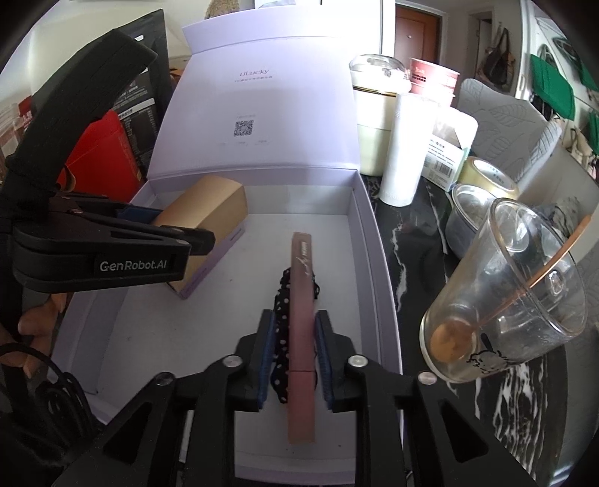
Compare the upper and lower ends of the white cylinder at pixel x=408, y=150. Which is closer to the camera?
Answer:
upper
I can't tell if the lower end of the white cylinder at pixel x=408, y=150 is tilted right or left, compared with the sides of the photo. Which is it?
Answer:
left
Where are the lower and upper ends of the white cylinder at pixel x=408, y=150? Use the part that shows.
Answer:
x=392, y=205 and x=420, y=95
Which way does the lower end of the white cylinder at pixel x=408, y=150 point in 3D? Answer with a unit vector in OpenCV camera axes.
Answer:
[0.00, 0.67, 0.74]
